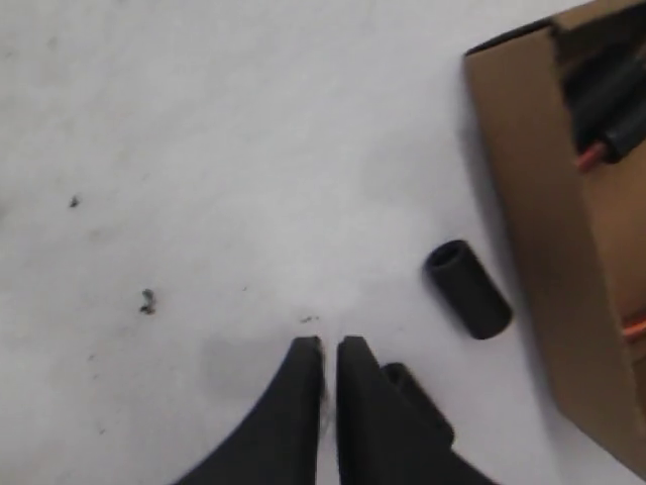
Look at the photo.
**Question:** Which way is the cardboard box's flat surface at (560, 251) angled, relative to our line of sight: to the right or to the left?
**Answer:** Left

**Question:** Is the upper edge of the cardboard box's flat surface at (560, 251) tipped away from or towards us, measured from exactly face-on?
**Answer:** Towards

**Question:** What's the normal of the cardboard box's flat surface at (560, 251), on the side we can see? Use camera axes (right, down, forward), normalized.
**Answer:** [-0.92, 0.38, -0.12]

